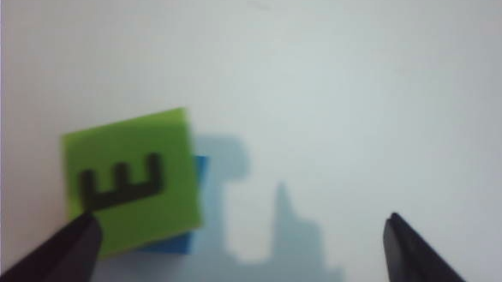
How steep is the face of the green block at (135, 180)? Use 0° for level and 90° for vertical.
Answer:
1°
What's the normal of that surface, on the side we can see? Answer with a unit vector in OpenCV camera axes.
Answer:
x=0.11, y=-0.22, z=-0.97
